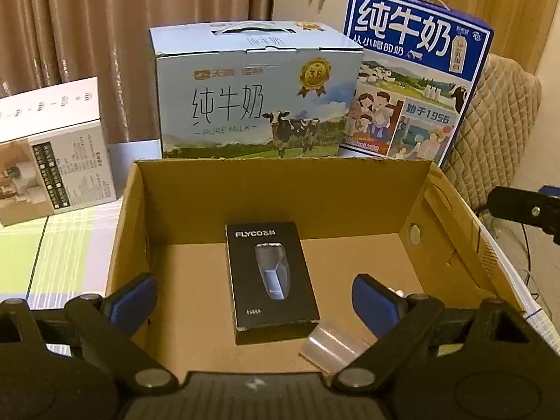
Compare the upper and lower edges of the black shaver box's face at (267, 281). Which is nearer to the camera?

lower

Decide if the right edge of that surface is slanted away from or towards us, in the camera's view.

away

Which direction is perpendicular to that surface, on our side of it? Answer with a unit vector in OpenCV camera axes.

[0.16, -0.68, -0.72]

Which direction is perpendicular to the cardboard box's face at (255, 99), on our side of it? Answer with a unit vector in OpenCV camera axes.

[0.37, 0.69, -0.62]

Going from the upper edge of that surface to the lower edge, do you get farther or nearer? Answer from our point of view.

farther

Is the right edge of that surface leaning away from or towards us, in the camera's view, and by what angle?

away by 22°

